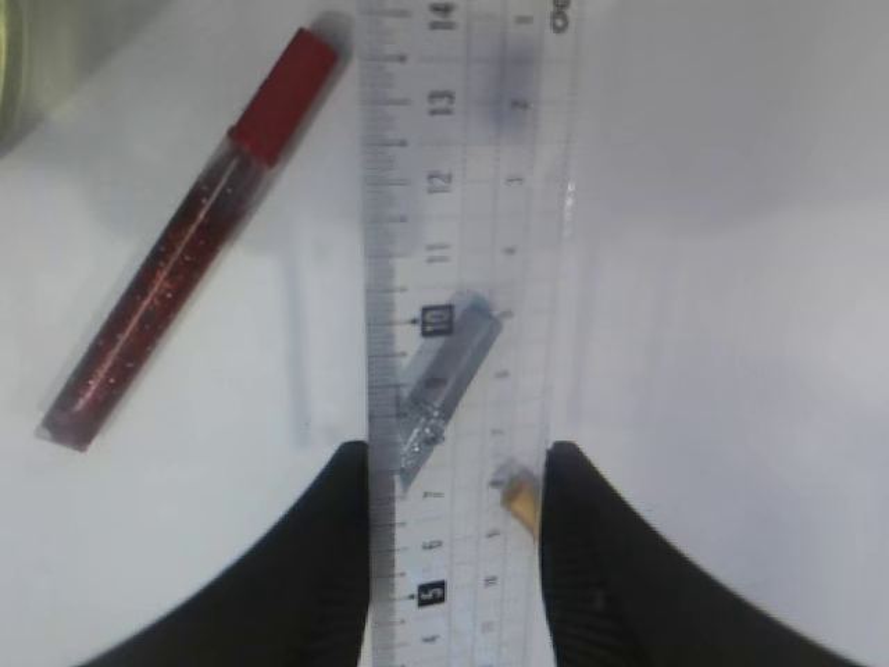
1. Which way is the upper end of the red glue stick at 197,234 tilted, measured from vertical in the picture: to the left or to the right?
right
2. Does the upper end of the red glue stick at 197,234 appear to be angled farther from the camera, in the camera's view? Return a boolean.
false
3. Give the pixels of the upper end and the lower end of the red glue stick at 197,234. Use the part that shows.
326,39 and 57,443
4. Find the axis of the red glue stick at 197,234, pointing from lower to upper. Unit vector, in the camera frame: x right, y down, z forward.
(0.60, -0.78, -0.20)
